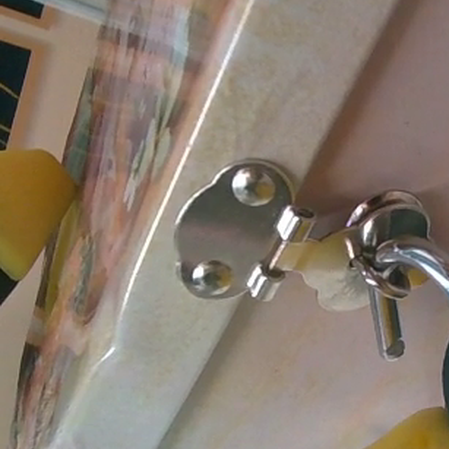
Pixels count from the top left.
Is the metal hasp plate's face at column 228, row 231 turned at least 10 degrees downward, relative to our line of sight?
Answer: yes
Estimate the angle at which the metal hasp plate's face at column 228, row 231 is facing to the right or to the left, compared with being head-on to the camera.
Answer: 7 degrees right
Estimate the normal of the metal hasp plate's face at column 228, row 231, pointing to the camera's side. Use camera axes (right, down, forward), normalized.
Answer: (0.09, 0.52, -0.85)
